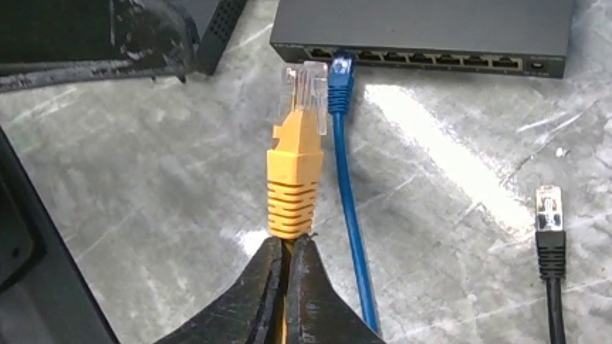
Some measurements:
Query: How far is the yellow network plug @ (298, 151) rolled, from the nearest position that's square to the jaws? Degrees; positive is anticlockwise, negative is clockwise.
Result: -11
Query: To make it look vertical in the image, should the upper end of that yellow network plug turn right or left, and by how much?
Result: turn it left by 8 degrees
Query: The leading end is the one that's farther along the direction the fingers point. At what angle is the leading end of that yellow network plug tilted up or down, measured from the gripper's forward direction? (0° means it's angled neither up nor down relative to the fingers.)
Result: up by 48 degrees
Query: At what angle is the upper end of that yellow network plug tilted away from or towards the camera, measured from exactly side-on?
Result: towards the camera by 5 degrees
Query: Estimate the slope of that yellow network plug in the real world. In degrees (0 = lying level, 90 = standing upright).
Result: 19 degrees
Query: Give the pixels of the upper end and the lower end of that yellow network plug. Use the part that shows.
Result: (310, 61) and (286, 239)
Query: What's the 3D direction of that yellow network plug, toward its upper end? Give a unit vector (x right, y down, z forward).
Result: (0.14, -0.98, -0.12)
